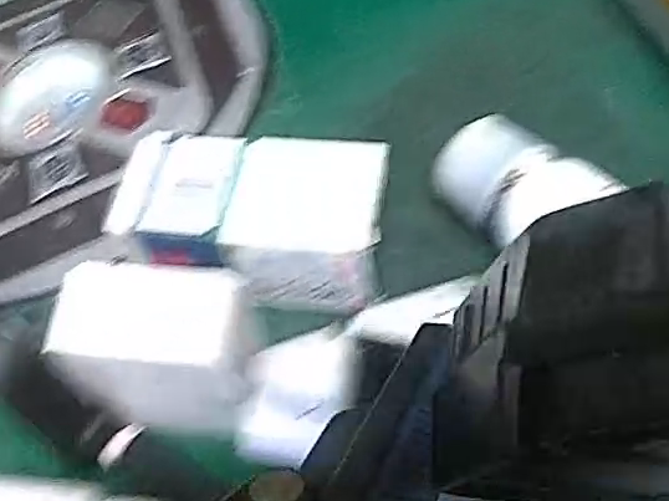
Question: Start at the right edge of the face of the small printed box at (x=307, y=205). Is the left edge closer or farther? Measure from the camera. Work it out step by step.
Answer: Normal (right, down, forward): [-0.15, -0.51, -0.85]
Result: farther

